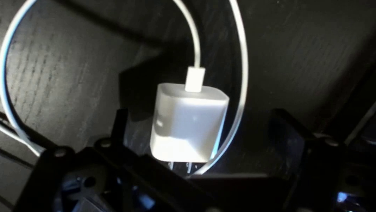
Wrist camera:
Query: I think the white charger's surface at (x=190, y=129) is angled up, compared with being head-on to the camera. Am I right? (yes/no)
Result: no
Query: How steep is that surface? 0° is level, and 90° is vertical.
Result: 2 deg
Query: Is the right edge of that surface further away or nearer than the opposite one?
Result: further away
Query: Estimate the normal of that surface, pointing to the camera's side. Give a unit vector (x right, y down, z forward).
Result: x=0.23, y=0.34, z=-0.91
